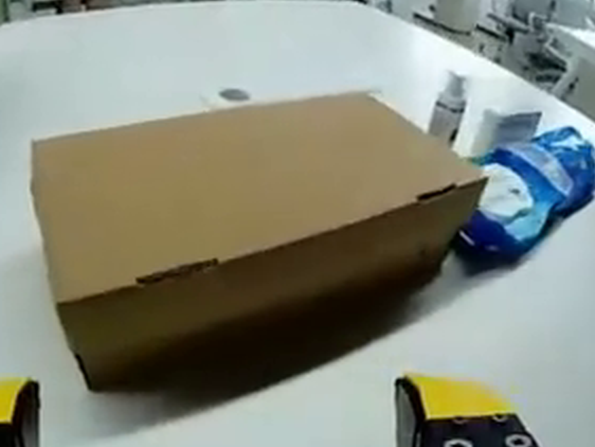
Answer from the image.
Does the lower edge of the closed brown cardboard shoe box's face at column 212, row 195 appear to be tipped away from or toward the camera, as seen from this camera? toward the camera
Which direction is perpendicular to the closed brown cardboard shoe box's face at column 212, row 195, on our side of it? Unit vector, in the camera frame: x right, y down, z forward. (0.15, -0.75, -0.64)
